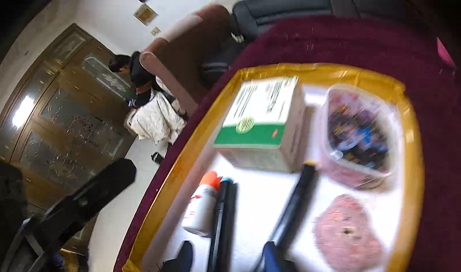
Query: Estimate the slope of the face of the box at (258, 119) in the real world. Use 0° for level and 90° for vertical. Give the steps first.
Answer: Normal (right, down, forward): [-0.48, -0.61, -0.63]
Up: [-0.48, -0.61, -0.63]
Result: 0°
